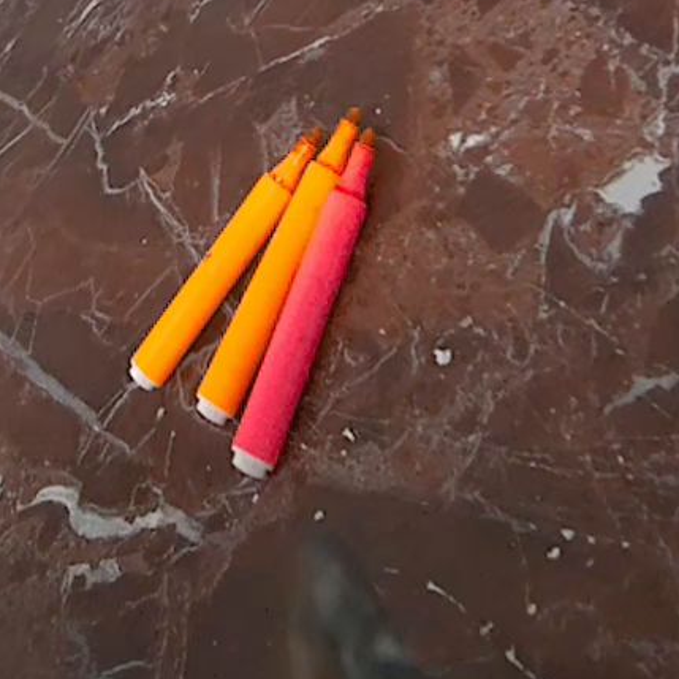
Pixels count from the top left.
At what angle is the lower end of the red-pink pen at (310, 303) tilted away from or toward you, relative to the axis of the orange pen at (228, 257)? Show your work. Ends: lower (246, 474); upper (370, 141)
Axis, upper to lower (right, down, forward): (-0.39, 0.92, -0.09)
Other ends: lower (136, 385); upper (317, 133)
Other axis, upper to lower: (-0.62, 0.76, 0.21)
Result: Toward by 18 degrees.
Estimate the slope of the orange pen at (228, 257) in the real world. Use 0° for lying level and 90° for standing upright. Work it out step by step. Ends: upper (317, 133); lower (136, 385)
Axis, lower to upper (right, down, forward): (0.62, -0.76, -0.21)
Up: (-0.65, -0.33, -0.69)
Result: 0 degrees.
